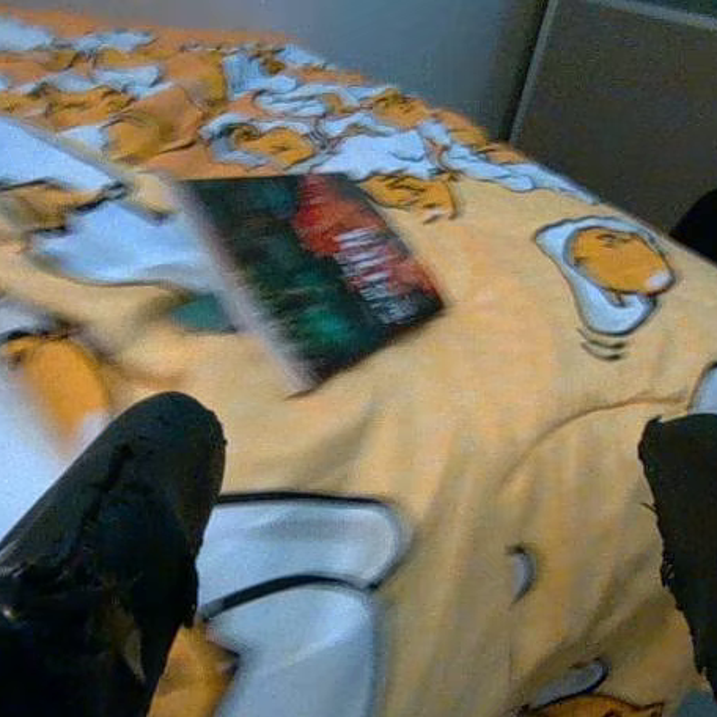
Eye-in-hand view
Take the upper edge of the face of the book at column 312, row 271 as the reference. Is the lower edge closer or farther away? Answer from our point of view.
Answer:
Closer.
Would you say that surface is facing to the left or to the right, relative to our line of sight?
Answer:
To the right.
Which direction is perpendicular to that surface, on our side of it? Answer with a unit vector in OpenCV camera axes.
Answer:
x=0.65, y=-0.50, z=-0.58
